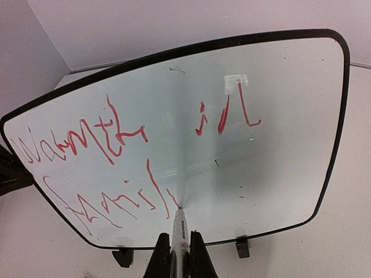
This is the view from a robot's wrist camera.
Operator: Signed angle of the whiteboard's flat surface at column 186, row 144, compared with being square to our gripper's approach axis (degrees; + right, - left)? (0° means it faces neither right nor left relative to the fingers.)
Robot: -2
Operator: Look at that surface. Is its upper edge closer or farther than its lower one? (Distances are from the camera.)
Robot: closer
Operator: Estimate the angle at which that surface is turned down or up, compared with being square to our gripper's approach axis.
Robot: down by 7 deg
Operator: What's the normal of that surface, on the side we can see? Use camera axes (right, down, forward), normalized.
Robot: x=-0.02, y=0.54, z=-0.84
